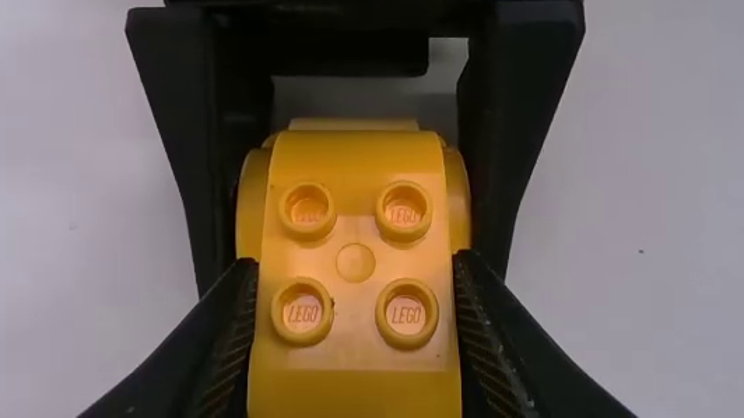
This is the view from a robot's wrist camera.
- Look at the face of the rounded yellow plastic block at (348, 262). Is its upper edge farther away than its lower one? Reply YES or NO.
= YES
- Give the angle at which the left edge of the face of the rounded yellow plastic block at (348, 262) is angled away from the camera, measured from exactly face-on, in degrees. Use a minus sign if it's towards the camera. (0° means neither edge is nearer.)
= 0
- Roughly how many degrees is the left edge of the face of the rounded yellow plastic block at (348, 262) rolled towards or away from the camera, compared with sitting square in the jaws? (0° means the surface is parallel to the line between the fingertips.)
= Towards the camera by 1°.
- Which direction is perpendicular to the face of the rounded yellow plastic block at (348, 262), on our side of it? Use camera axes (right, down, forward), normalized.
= [0.04, -0.34, -0.94]
